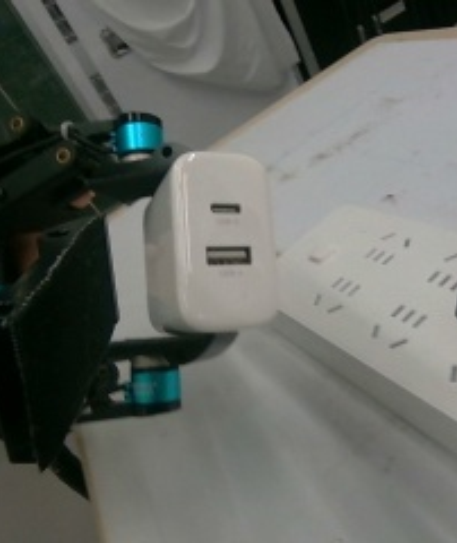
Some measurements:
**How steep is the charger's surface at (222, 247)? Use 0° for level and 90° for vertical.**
62 deg.

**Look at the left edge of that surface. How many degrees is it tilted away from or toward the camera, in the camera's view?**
Toward the camera by 15 deg.

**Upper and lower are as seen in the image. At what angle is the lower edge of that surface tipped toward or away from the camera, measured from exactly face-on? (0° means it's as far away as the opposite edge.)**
Toward the camera by 12 deg.

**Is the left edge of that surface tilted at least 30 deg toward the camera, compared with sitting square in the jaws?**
No.

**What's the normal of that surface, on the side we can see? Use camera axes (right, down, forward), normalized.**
x=0.26, y=-0.16, z=-0.95

